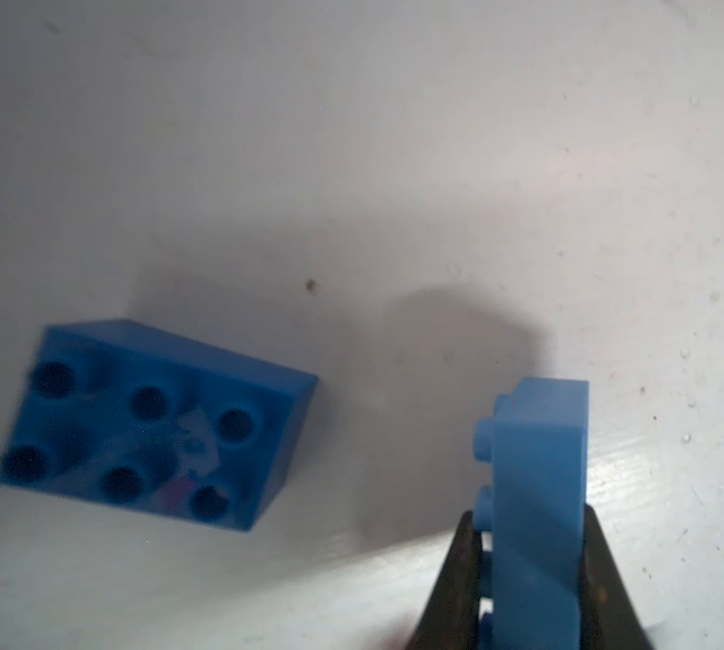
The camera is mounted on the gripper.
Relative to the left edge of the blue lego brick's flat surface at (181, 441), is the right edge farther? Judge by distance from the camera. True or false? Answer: false
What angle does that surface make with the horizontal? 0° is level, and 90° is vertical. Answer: 2 deg
